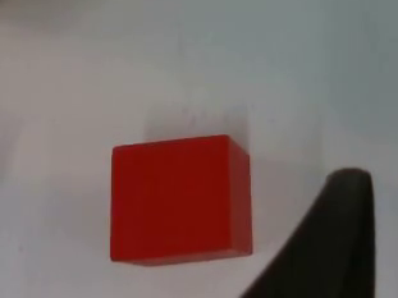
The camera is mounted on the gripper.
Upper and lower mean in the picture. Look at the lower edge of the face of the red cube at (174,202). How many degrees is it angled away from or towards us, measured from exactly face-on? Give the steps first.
Normal (right, down, forward): (-0.24, -0.21, -0.95)
Result: Towards us by 9 degrees
